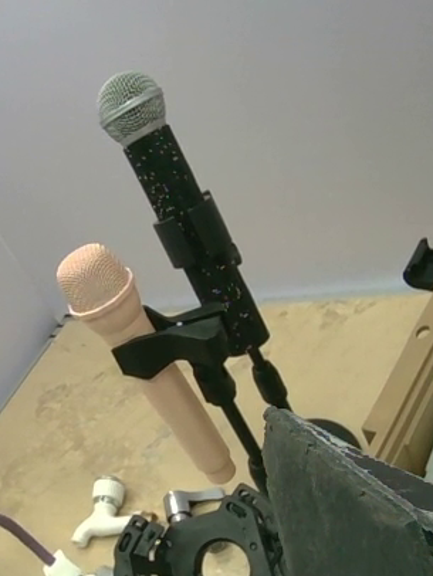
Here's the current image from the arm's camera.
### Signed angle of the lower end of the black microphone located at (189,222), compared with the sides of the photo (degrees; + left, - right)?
-28

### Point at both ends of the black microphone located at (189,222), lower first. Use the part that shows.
(263,361) and (112,77)

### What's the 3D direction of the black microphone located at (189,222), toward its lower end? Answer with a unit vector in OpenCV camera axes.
x=0.46, y=0.87, z=0.19

